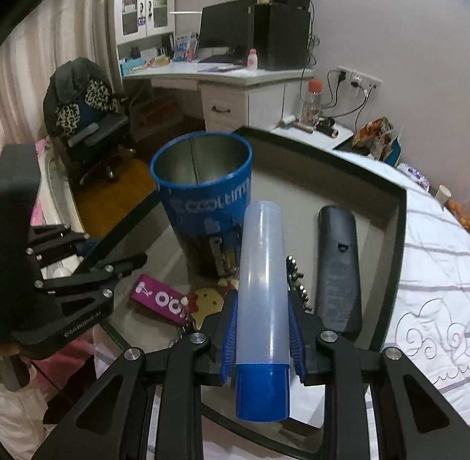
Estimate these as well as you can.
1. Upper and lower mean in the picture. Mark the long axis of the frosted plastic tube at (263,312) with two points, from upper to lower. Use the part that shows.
(262,201) and (263,421)
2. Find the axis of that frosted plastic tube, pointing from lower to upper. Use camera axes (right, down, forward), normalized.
[0.07, -0.75, 0.66]
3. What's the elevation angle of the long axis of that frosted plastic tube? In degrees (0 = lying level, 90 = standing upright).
3 deg.
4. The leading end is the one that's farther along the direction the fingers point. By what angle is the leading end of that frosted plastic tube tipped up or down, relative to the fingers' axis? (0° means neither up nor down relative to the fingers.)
37 deg up.
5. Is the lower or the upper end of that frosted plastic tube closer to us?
The lower end.
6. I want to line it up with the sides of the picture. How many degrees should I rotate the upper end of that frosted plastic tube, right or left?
0 deg.
